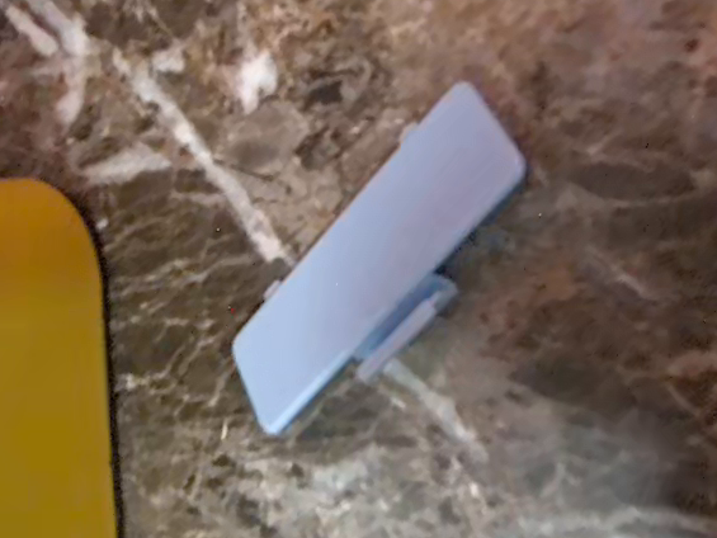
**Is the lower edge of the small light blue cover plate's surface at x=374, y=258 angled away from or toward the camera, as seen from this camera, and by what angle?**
5° away from the camera

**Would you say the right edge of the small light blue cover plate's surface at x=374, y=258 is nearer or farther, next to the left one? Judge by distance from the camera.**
nearer

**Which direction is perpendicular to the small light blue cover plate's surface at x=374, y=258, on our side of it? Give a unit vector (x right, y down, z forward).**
(-0.52, 0.08, -0.85)

